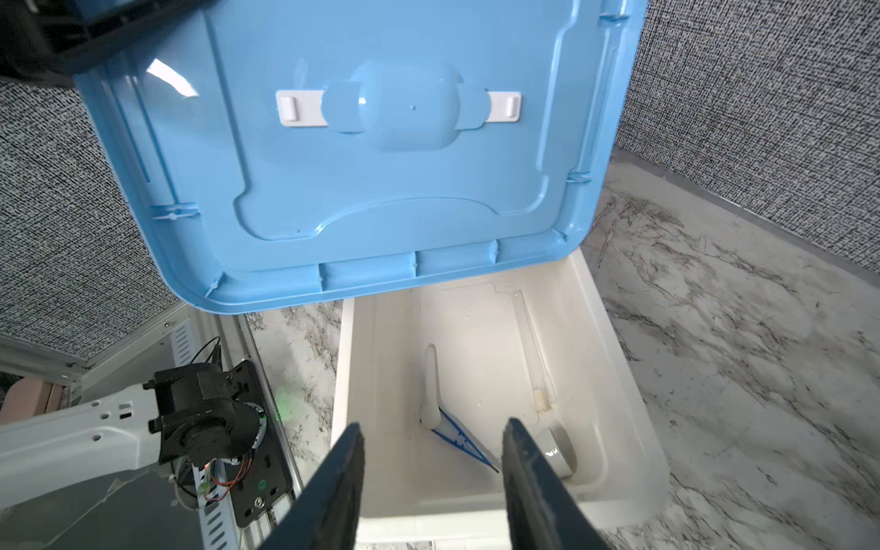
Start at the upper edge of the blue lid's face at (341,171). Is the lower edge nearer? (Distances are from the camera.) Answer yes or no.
no
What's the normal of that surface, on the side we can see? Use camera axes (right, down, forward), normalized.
x=0.25, y=0.51, z=-0.82
